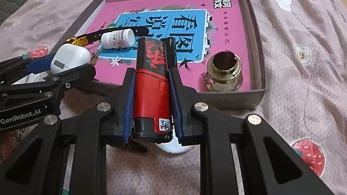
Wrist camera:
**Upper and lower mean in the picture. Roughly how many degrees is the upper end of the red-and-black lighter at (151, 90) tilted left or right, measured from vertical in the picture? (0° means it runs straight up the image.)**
1° left.

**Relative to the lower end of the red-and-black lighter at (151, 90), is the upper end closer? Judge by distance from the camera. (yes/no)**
No.

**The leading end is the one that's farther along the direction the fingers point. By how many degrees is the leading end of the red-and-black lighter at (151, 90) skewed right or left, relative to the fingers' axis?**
1° left.

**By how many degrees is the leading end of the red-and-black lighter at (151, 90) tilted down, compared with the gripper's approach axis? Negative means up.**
-29

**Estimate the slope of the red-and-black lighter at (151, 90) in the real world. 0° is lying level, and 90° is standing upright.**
2°.

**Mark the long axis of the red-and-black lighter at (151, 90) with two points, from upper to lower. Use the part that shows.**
(151, 36) and (152, 142)

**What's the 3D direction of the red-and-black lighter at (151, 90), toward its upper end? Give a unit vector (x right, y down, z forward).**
[-0.08, -0.92, 0.39]

